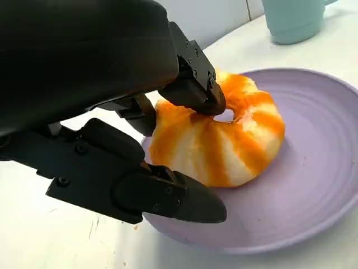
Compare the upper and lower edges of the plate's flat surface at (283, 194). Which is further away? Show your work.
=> Normal (right, down, forward): (-0.44, -0.72, -0.54)
Result: The upper edge.
